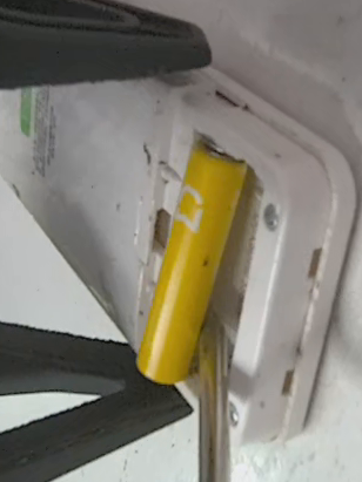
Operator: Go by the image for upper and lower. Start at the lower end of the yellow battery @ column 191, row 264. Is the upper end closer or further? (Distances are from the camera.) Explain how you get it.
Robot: Ends: upper column 223, row 149; lower column 158, row 382
Axis, lower to upper (right, down, forward): [0.26, -0.89, -0.37]
Result: closer
